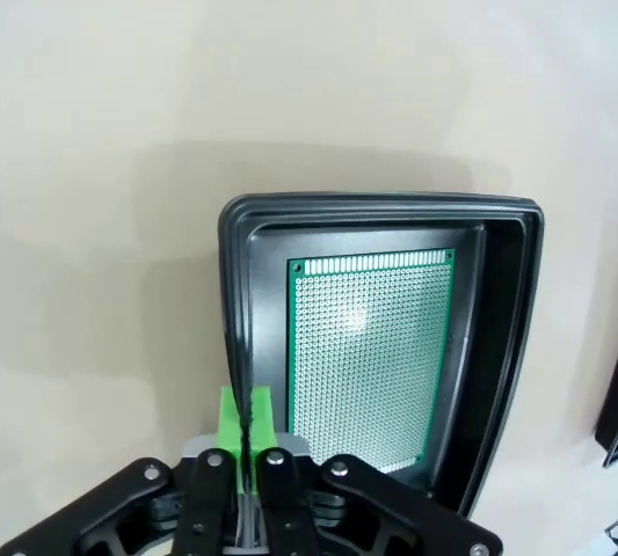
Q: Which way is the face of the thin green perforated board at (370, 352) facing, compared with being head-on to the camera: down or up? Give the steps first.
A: Normal (right, down, forward): x=0.32, y=0.26, z=-0.91
Result: Down.
